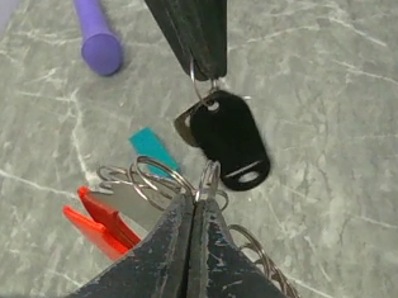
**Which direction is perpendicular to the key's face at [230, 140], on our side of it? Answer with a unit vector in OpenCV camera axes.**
[0.21, 0.20, -0.96]

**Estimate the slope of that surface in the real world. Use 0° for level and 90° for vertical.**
59°

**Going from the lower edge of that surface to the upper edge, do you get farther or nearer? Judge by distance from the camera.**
nearer

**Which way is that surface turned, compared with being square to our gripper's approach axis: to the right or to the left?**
to the right

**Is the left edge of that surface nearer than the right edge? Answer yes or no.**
yes

